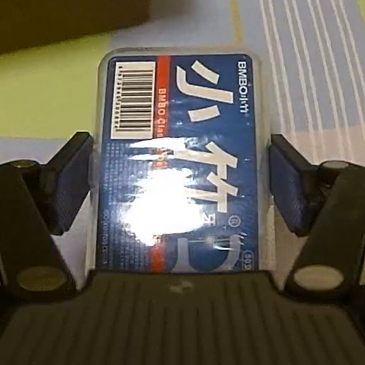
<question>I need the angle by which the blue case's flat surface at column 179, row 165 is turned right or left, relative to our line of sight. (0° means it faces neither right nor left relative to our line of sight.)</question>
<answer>left by 3 degrees</answer>
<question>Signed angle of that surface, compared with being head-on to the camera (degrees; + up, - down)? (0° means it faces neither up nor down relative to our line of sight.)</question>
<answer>11</answer>
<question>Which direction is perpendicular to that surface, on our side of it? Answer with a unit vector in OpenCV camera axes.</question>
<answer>(-0.04, -0.15, -0.99)</answer>
